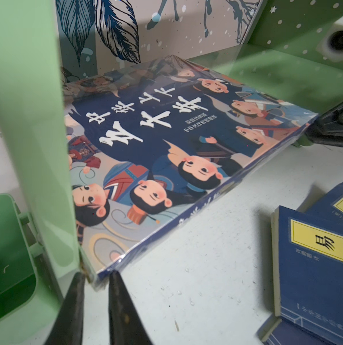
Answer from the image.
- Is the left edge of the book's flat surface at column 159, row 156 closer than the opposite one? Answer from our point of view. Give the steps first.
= Normal (right, down, forward): (0.24, -0.68, -0.69)
Result: Yes.
